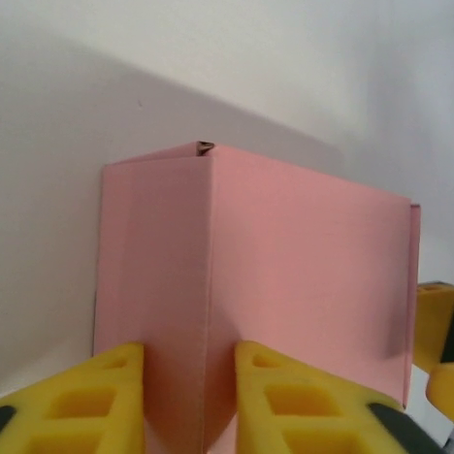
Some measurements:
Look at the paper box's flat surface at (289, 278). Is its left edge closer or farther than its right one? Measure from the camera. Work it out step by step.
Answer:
Normal (right, down, forward): [0.77, 0.01, -0.64]
Result: closer
